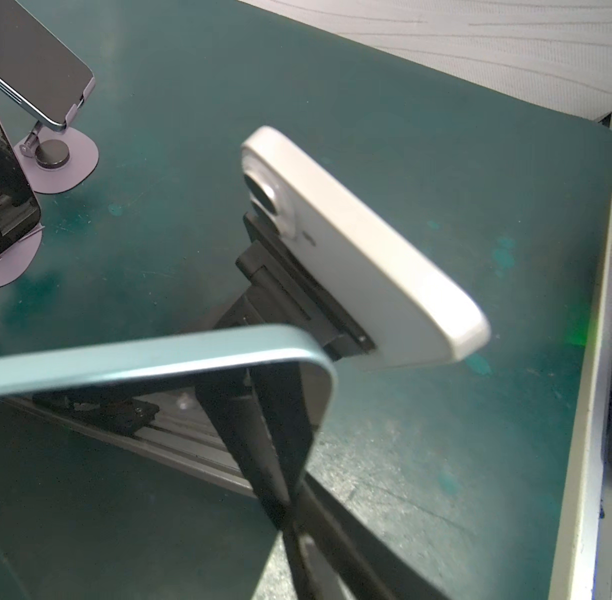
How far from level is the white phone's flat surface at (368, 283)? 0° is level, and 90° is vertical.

62°

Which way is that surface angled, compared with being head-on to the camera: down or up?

down

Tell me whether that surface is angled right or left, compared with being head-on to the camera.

left

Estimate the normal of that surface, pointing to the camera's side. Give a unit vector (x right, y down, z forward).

x=-0.76, y=0.63, z=-0.18

